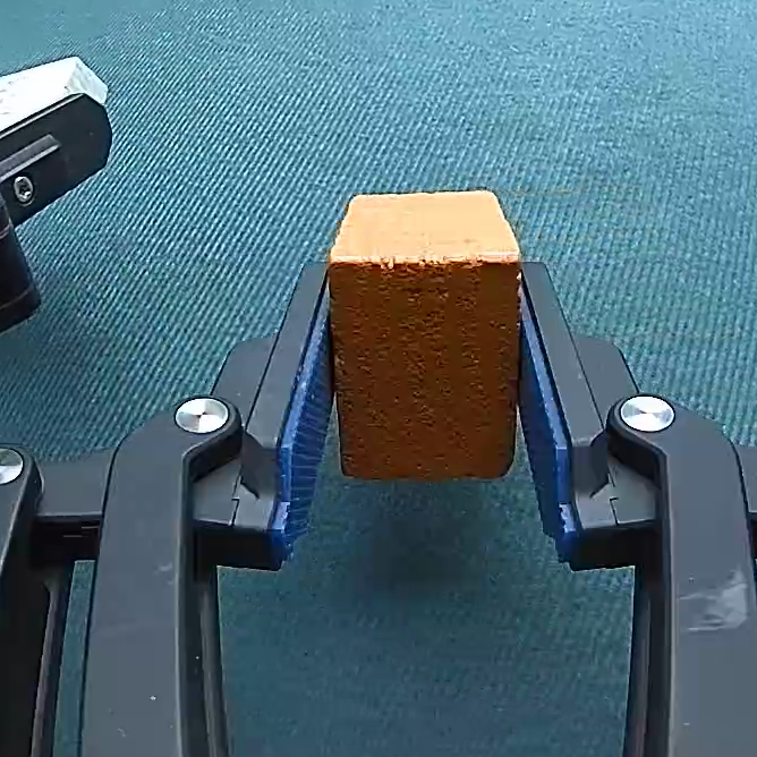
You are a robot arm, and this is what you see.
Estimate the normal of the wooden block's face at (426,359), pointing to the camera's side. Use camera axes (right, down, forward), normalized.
x=-0.09, y=0.48, z=-0.87
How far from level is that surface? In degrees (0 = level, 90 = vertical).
49 deg
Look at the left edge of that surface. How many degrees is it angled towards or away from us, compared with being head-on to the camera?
2 deg away from us
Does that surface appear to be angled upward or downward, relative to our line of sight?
downward
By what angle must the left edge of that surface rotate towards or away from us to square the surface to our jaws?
turn it 1 deg towards us
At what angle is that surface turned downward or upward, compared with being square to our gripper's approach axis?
9 deg upward
